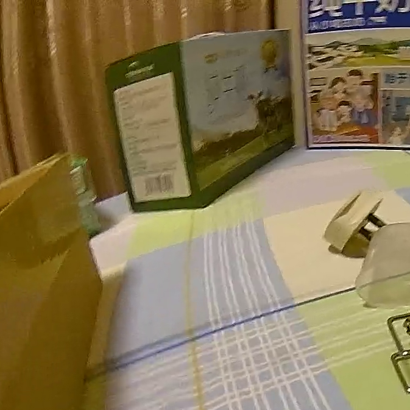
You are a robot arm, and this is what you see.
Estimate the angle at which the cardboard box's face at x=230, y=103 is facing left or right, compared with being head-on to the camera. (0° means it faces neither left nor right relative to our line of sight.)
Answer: right by 57°
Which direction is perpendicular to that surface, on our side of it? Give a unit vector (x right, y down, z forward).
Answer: [0.81, -0.02, -0.59]
